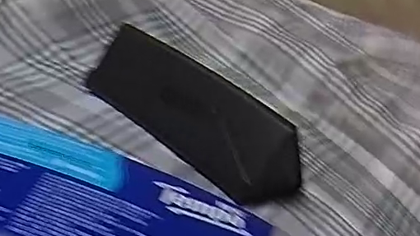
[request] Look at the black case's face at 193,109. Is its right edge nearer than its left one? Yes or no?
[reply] yes
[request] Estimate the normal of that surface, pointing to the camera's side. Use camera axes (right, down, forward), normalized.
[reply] (-0.42, -0.37, -0.83)
